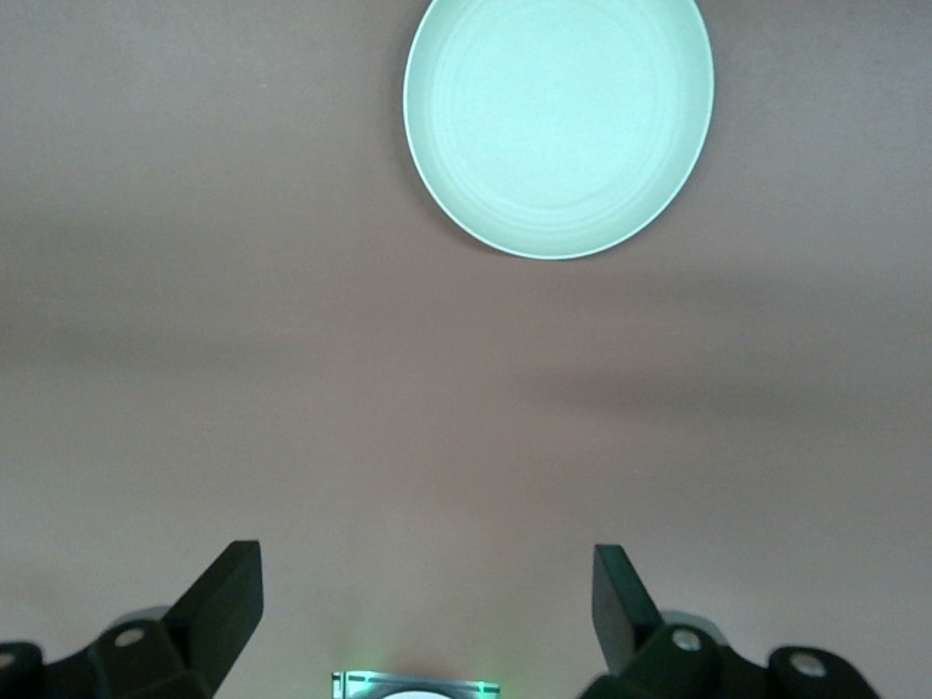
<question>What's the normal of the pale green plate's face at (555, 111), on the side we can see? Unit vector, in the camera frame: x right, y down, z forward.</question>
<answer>x=-0.03, y=0.32, z=-0.95</answer>
